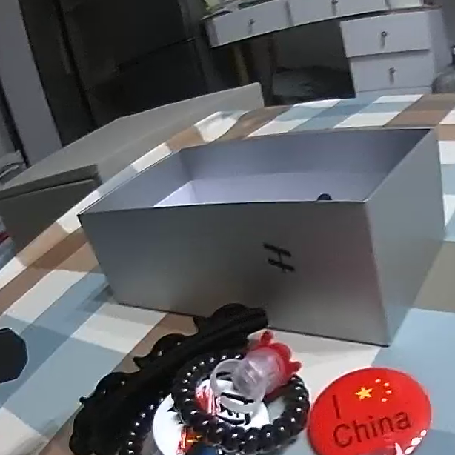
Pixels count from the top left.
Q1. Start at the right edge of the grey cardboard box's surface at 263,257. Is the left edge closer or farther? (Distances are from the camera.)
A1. Farther.

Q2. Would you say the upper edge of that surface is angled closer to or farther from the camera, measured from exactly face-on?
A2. Closer.

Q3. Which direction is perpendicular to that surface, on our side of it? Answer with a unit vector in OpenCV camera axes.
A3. x=-0.58, y=0.47, z=-0.67

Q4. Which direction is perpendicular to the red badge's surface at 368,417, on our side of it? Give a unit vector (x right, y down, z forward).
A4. x=-0.36, y=-0.82, z=-0.45

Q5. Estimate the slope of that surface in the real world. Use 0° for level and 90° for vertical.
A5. 6 deg.

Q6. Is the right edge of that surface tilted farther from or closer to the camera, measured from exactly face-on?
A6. Closer.

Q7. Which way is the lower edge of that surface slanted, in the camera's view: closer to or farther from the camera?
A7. Closer.

